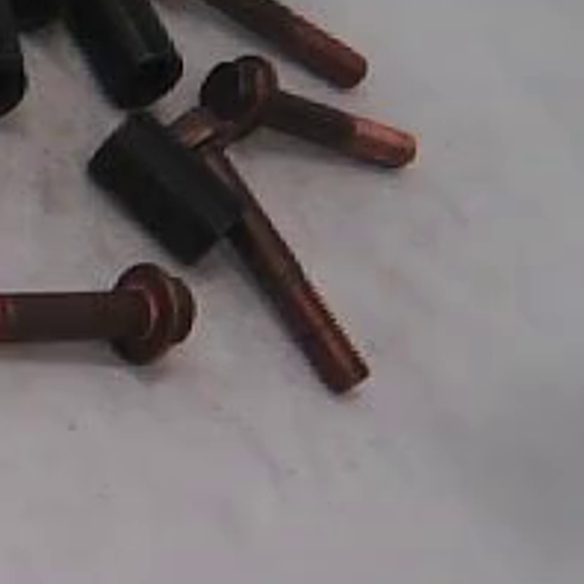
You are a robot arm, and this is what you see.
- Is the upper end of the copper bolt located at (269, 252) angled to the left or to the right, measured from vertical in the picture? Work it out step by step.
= Ends: upper (190, 110); lower (348, 393)
Result: To the left.
